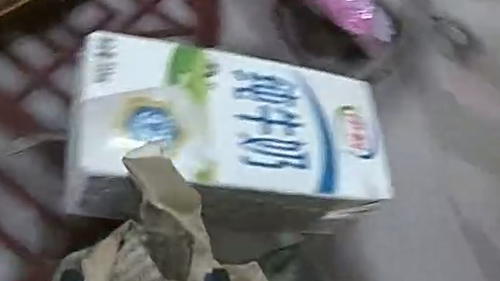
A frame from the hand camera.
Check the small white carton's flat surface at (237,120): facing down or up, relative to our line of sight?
up

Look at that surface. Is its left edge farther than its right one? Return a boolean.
false

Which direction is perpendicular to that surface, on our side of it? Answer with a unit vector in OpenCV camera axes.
(0.40, -0.45, -0.80)

